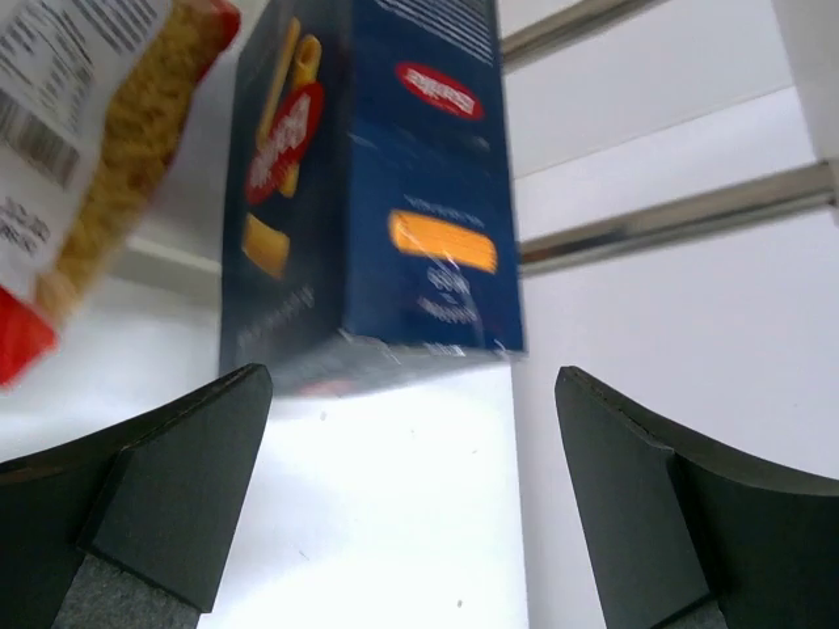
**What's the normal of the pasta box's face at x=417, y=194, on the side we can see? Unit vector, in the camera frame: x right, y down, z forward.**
(0.55, -0.20, -0.81)

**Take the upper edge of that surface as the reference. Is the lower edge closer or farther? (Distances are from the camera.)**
Closer

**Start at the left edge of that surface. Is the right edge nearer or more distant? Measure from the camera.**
More distant

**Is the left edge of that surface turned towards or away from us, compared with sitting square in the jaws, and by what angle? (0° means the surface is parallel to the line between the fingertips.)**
35° towards

